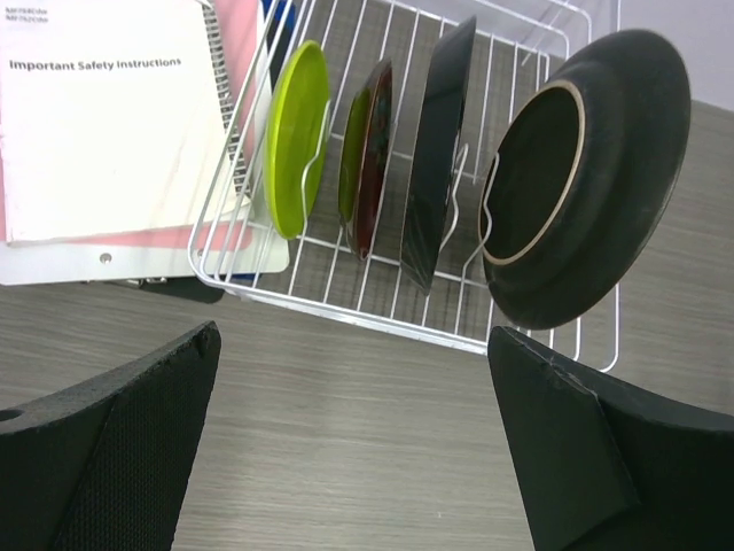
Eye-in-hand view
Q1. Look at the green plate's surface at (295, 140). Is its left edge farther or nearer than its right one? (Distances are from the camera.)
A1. nearer

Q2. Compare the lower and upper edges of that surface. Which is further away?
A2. lower

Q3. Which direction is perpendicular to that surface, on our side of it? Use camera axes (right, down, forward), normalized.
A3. (0.97, 0.20, -0.09)

